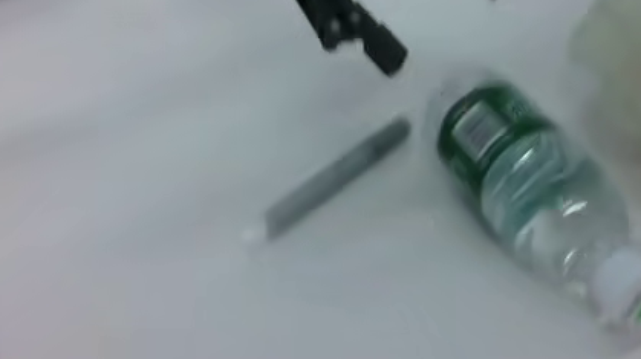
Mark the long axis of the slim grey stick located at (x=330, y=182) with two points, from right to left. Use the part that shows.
(x=409, y=123) and (x=249, y=242)
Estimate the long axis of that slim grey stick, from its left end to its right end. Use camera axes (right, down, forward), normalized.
(0.74, -0.55, 0.39)
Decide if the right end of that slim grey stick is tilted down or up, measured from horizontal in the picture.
Up
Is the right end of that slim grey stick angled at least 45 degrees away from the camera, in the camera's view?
No
